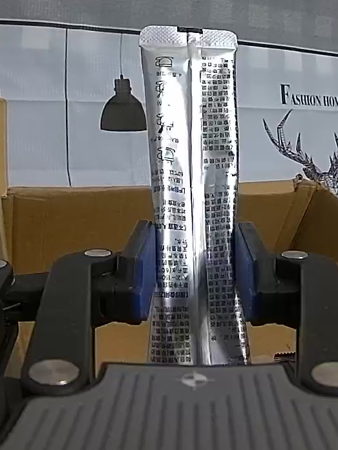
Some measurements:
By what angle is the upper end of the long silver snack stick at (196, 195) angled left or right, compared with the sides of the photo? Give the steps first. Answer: Ends: upper (190, 25); lower (202, 364)
Result: Left by 2 deg.
